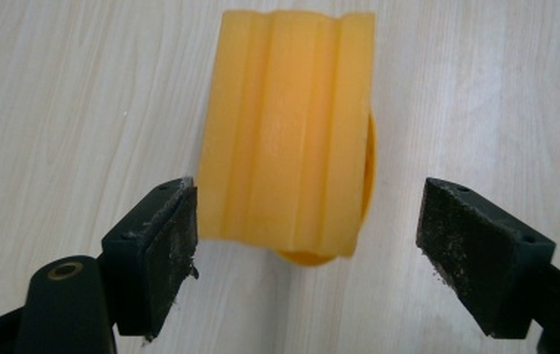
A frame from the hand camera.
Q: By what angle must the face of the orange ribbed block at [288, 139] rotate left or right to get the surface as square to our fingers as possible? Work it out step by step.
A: Normal (right, down, forward): x=-0.11, y=-0.15, z=-0.98
Fingers: x=0.00, y=-0.30, z=0.95
Result: Turn it 7 degrees right.
